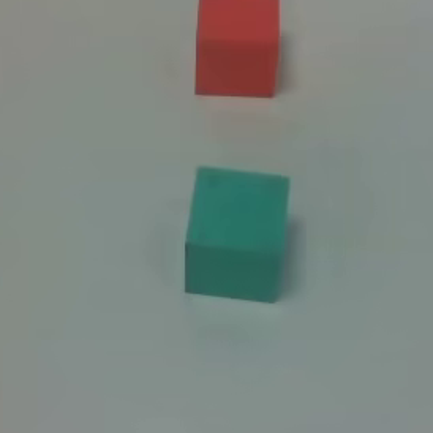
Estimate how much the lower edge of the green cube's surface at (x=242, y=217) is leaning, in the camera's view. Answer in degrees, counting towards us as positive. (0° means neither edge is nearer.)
34
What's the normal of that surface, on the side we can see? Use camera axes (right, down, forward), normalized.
[0.04, -0.55, -0.83]
